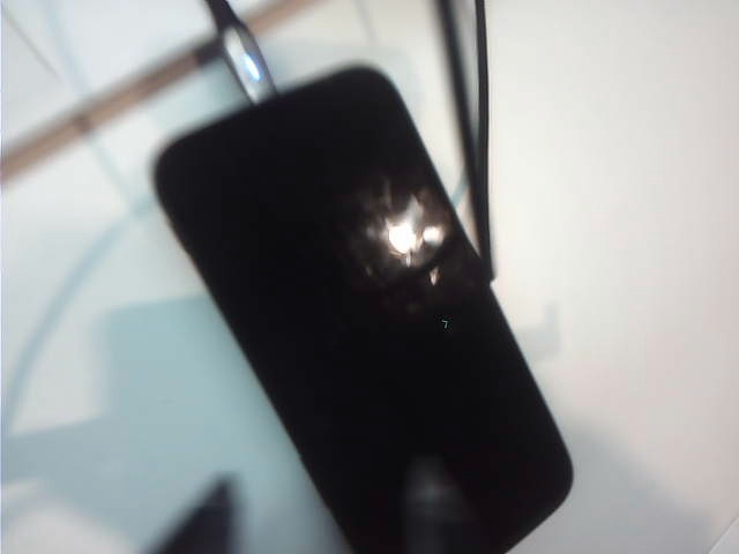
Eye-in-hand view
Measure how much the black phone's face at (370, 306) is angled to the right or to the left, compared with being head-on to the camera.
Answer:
to the right by 18 degrees
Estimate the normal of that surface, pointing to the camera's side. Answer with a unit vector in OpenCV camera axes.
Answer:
x=0.31, y=0.01, z=-0.95
